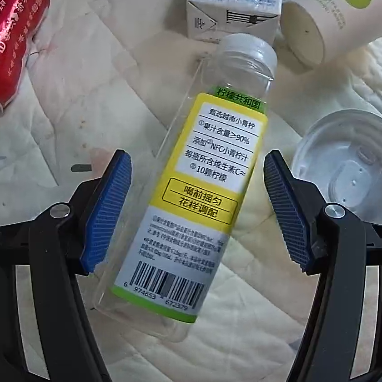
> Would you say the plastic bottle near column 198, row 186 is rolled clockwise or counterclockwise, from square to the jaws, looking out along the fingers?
clockwise
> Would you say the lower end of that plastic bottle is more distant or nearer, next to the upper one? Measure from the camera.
nearer
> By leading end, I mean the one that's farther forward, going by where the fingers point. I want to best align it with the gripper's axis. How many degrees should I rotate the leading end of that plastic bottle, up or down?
turn it 42 deg down
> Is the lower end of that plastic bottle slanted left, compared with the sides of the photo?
yep
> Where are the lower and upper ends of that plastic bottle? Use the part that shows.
column 140, row 330 and column 250, row 35
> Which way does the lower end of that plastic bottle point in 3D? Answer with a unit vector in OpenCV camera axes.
[-0.34, 0.92, -0.17]
